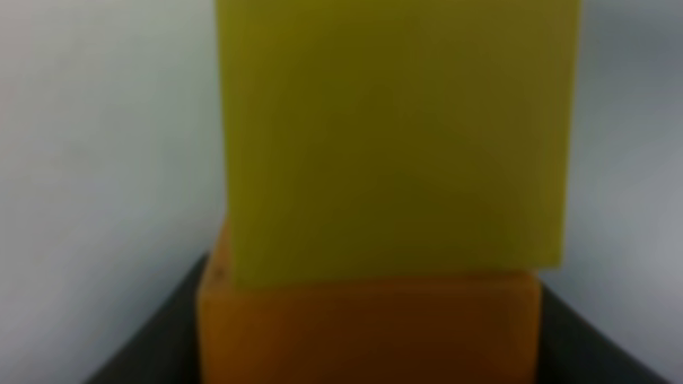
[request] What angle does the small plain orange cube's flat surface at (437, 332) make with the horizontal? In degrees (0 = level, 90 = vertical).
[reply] 4°
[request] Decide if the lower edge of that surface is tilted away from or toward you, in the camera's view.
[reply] away
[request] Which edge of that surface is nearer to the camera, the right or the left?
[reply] left
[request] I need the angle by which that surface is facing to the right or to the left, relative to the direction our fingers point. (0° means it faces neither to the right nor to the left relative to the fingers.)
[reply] right by 6°
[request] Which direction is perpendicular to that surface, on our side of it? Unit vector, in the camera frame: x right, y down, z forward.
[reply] x=0.16, y=0.39, z=-0.91
